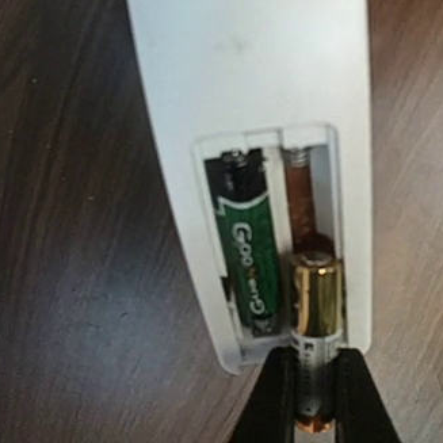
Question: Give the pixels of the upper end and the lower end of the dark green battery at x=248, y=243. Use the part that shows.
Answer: x=235, y=151 and x=264, y=334

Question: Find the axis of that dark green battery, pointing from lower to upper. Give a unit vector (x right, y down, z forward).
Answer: x=-0.15, y=-0.82, z=-0.55

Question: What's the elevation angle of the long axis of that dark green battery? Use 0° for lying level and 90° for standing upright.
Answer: 23°

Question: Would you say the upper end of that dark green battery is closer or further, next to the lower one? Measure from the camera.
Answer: closer

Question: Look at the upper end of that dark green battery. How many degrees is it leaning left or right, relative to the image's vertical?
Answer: left by 9°

